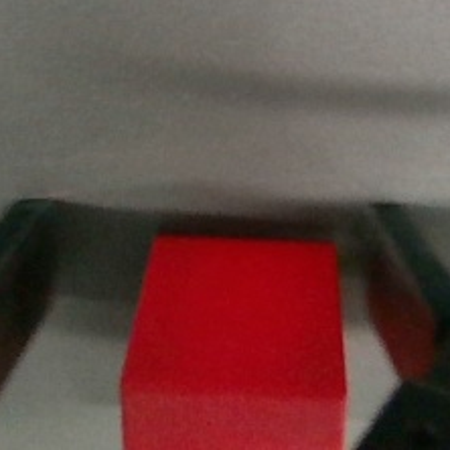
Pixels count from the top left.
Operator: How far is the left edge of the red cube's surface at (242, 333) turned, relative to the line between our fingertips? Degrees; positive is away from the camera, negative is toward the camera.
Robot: -2
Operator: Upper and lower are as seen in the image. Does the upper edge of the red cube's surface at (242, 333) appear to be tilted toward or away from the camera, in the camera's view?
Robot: Away from the camera
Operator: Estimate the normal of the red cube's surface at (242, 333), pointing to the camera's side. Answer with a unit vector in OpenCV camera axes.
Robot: (0.01, -0.79, -0.62)
